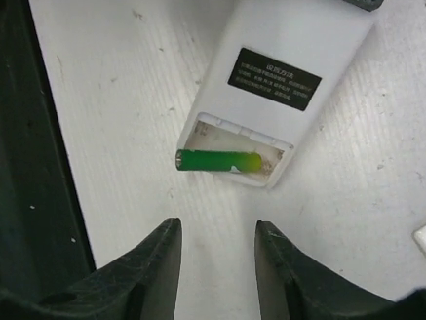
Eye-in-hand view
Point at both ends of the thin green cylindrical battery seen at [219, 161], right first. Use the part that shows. [261, 164] and [175, 159]
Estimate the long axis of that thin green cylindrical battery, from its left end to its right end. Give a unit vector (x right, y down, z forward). x=0.95, y=0.05, z=0.30
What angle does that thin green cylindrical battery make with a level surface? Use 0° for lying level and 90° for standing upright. 31 degrees
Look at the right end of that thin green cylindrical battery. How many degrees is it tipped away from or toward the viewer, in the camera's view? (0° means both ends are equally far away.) away from the viewer by 19 degrees
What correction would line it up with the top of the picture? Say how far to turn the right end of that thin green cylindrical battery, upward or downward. turn it upward by 3 degrees
